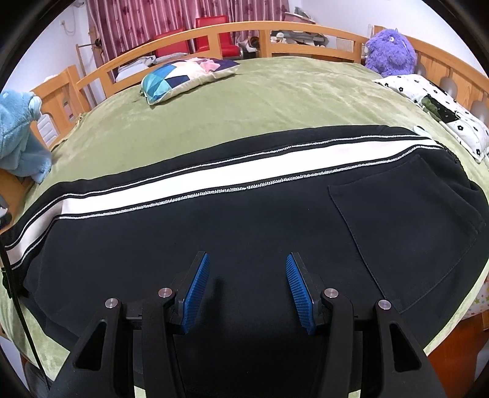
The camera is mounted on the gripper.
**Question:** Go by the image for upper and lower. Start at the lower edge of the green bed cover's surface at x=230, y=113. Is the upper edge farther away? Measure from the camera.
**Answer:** Yes

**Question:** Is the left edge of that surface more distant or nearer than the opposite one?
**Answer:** More distant

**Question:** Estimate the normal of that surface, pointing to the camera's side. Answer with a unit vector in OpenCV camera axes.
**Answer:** [-0.10, -0.64, -0.77]

